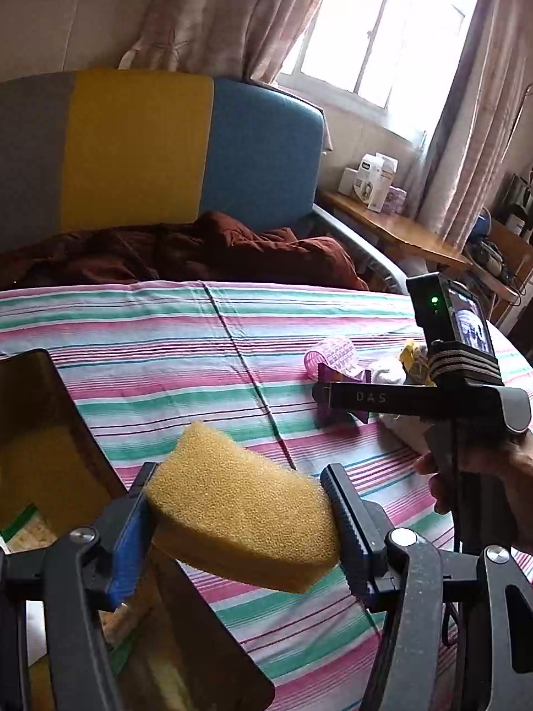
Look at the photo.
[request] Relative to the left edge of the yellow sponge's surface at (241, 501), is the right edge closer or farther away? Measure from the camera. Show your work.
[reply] Normal (right, down, forward): x=0.20, y=-0.79, z=-0.58
Result: Farther away.
